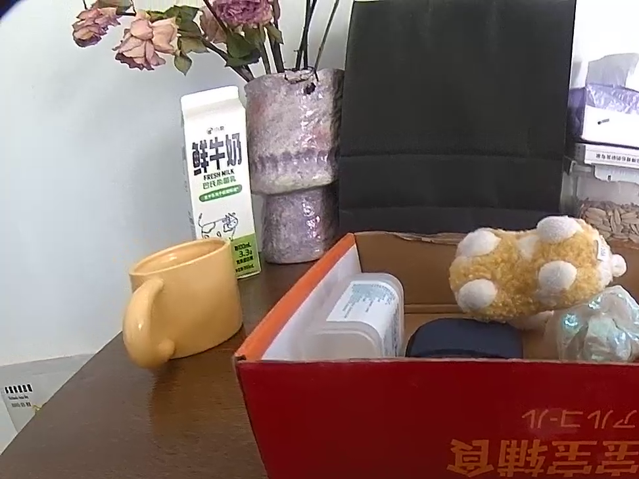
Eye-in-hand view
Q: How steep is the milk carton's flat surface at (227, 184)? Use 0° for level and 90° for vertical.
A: 89 degrees.
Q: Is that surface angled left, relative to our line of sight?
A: No.
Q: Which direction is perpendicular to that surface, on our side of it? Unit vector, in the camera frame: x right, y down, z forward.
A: x=0.35, y=0.14, z=-0.92
